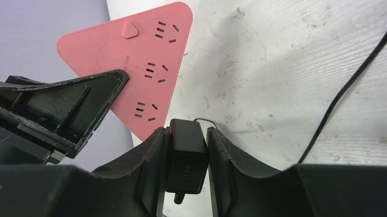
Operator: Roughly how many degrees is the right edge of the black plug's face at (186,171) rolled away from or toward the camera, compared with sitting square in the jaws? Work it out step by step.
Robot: Normal (right, down, forward): [0.12, 0.32, -0.94]
Line between the fingertips: [1.00, 0.00, 0.01]
Result: 6° away from the camera
